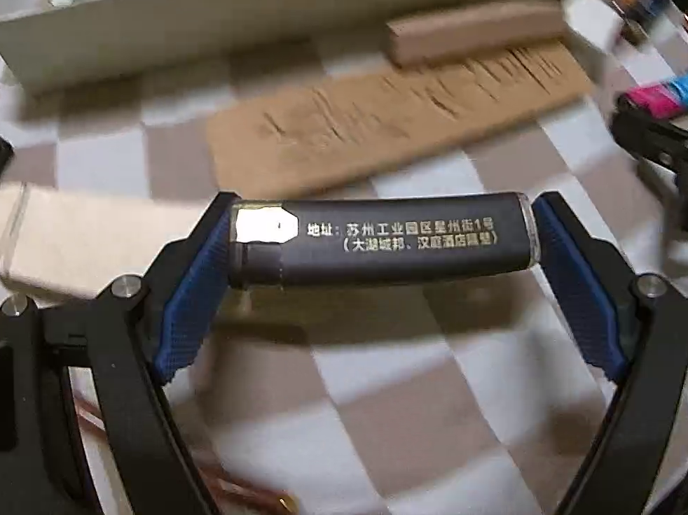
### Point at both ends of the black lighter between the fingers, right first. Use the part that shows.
column 538, row 228 and column 227, row 244

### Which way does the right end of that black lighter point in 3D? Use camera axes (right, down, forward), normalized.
(1.00, -0.04, 0.05)

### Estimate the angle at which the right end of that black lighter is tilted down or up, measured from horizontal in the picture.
3 degrees up

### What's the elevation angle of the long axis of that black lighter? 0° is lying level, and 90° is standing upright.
1 degree

